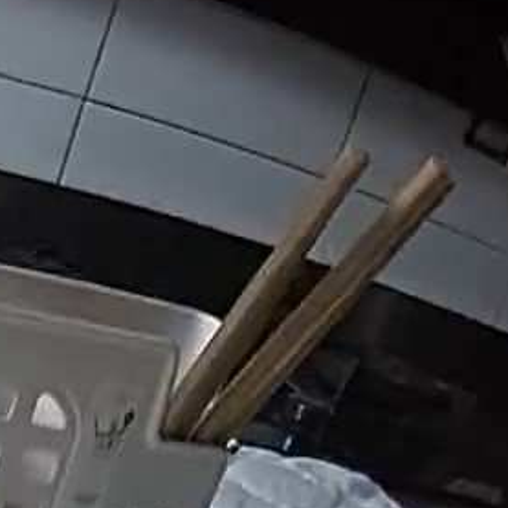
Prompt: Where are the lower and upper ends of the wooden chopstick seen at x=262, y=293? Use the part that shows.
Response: x=165, y=438 and x=359, y=149

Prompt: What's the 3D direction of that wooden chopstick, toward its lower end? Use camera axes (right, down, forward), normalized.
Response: (-0.46, 0.72, 0.52)

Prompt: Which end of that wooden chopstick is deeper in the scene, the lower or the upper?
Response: The lower end.

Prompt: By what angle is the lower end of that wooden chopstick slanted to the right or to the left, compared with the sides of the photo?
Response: 34° to the left.

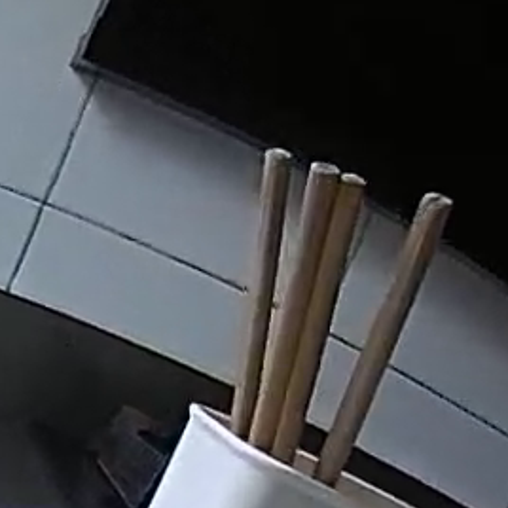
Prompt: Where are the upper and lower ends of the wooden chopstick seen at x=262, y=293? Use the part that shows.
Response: x=281, y=148 and x=240, y=438

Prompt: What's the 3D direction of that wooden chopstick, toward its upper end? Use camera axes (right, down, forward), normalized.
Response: (0.15, -0.92, -0.36)

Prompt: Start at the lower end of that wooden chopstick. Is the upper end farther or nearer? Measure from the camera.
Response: Nearer.

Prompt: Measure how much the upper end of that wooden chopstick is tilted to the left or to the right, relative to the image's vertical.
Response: 8° to the right.

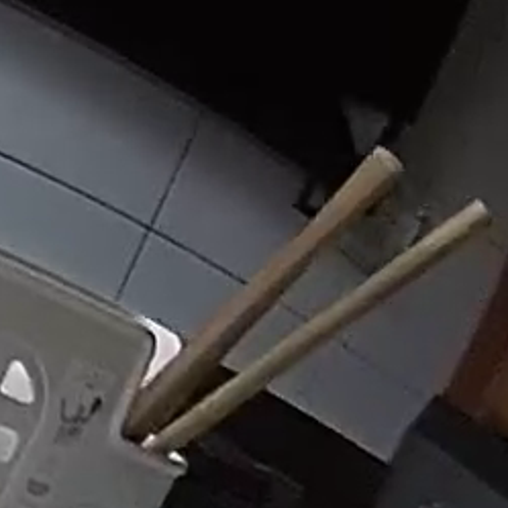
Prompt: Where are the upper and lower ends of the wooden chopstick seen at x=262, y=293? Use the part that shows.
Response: x=391, y=154 and x=130, y=434

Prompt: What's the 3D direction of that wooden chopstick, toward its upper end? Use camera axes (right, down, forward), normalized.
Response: (0.63, -0.69, -0.36)

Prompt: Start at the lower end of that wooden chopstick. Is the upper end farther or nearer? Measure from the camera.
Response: Nearer.

